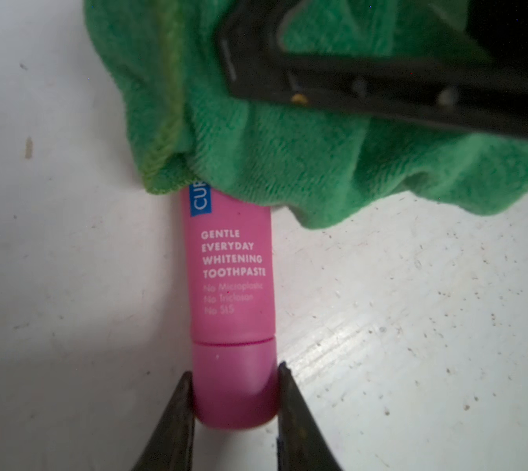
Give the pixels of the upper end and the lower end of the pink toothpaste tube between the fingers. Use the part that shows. (225, 180) and (239, 429)
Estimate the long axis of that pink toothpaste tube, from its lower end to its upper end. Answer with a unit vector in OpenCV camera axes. x=-0.07, y=-1.00, z=0.05
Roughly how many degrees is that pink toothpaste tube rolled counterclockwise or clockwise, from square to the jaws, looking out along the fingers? 4 degrees counterclockwise
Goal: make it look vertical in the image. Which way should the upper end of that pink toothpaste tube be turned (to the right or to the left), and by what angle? turn it 3 degrees to the right
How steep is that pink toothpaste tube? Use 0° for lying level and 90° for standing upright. 3 degrees
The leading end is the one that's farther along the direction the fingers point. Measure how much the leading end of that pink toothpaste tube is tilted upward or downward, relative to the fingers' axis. 59 degrees upward
